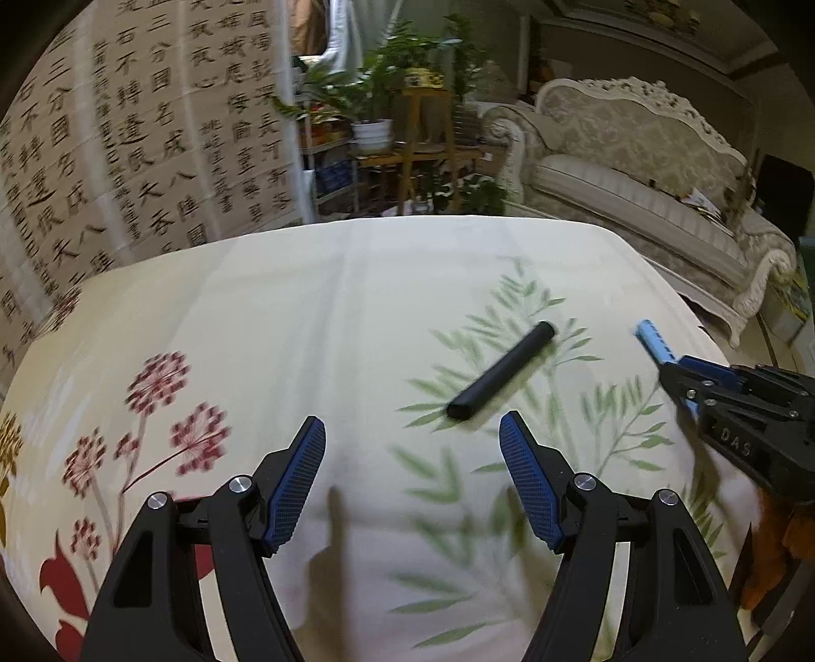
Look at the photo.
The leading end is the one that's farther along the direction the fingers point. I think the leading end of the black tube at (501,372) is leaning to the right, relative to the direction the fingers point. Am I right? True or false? true
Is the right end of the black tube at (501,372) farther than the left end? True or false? true
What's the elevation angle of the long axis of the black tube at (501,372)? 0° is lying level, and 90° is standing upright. 1 degree
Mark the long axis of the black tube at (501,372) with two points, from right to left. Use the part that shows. (551,323) and (450,418)
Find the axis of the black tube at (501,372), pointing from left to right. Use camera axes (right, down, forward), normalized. [0.74, -0.46, 0.48]
